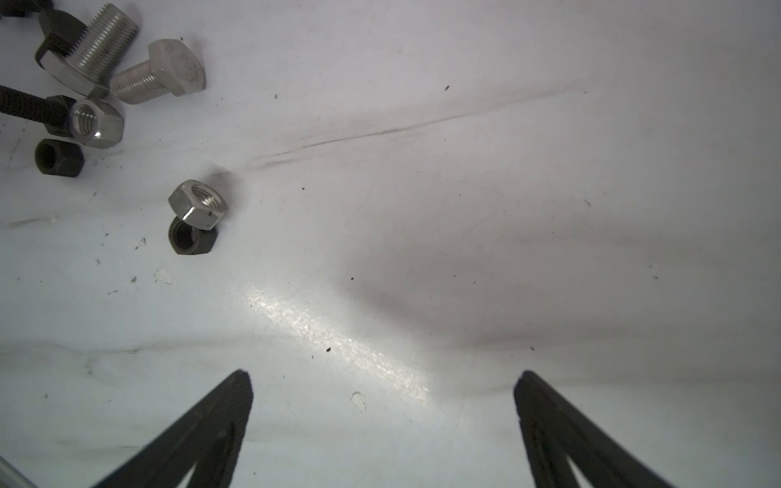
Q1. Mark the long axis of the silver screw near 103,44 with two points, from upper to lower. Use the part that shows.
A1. 124,13 and 81,75

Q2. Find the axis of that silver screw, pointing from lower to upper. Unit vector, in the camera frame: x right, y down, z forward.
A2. [0.64, -0.77, -0.06]

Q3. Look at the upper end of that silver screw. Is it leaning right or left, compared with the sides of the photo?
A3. right

